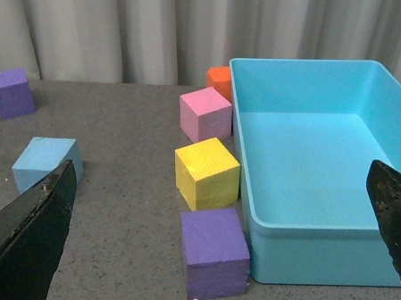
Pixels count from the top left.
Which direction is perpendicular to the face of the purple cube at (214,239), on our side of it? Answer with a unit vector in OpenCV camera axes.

(0.02, -0.76, -0.65)

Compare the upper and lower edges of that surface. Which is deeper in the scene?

upper

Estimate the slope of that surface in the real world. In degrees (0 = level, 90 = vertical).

0°

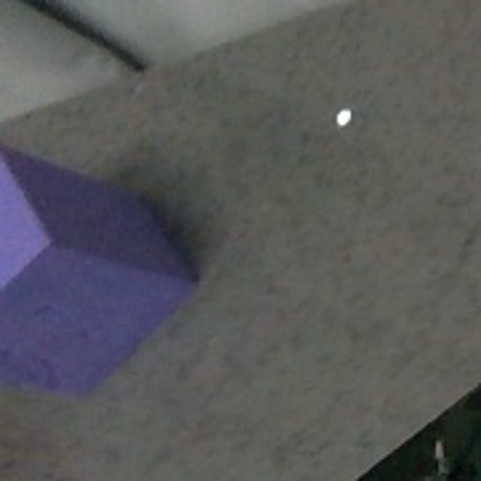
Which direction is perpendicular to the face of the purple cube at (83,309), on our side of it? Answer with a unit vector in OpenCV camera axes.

(0.40, 0.61, -0.68)

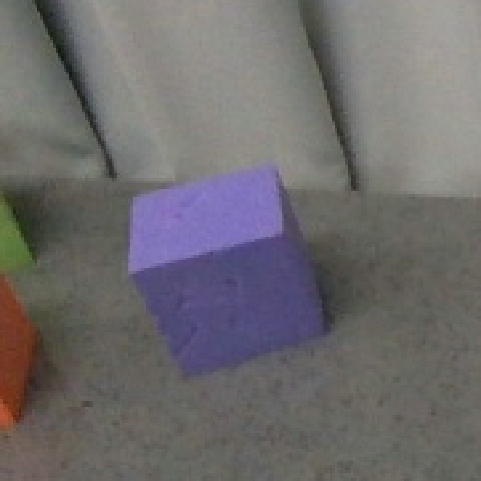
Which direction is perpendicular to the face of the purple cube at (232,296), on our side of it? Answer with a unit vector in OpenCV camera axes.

(0.08, 0.55, -0.83)

